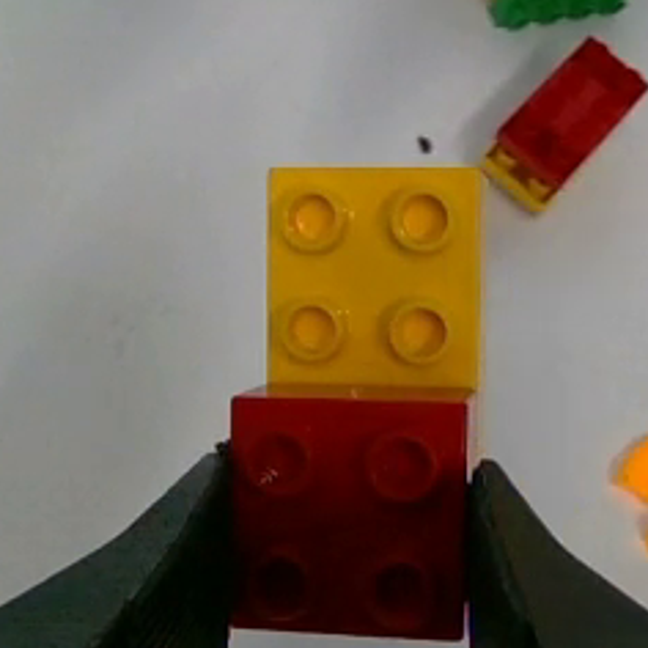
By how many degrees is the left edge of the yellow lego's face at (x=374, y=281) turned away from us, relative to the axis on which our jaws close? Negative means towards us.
6

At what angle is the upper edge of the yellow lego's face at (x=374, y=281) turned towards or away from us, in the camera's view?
away by 4 degrees

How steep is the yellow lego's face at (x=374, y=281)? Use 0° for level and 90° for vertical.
30 degrees

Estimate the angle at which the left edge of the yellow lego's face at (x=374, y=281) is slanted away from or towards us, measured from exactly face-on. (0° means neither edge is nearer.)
away by 8 degrees

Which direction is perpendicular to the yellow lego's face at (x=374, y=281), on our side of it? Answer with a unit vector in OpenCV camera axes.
(-0.18, -0.03, -0.98)

